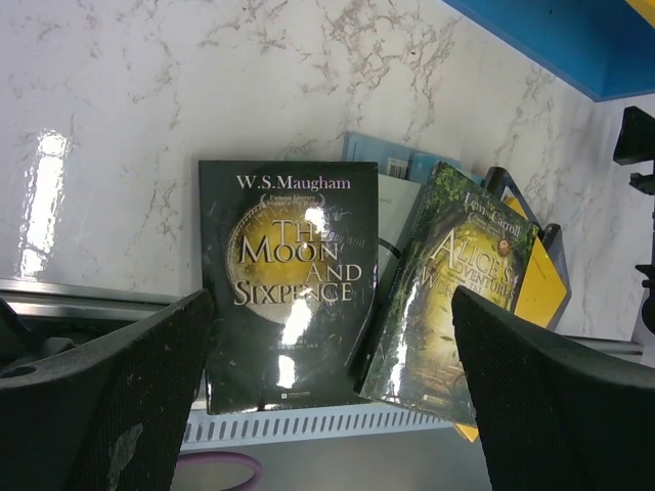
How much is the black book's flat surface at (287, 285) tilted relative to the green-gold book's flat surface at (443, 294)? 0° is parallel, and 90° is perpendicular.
18 deg
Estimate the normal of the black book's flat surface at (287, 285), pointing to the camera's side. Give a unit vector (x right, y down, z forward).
[0.16, 0.06, -0.98]
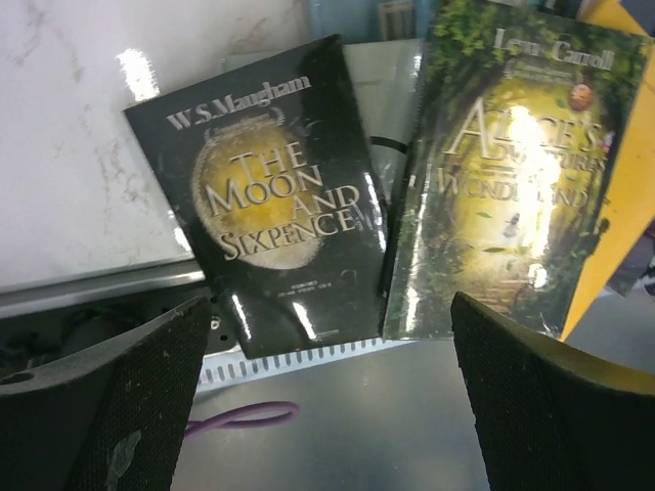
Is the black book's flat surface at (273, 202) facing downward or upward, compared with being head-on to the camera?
Down
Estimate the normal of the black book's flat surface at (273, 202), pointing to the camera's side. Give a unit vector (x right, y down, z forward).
[-0.09, 0.42, -0.90]
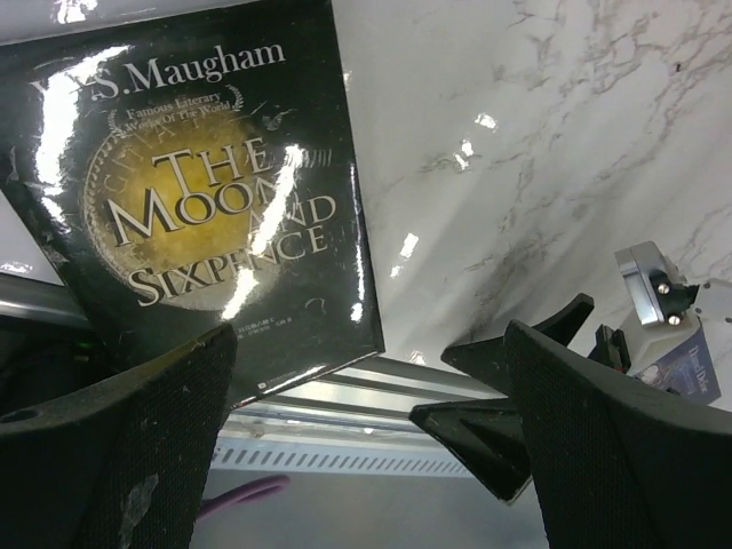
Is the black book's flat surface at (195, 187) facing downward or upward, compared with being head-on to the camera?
Down
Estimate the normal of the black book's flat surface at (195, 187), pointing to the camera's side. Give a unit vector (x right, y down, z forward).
[0.34, 0.51, -0.79]
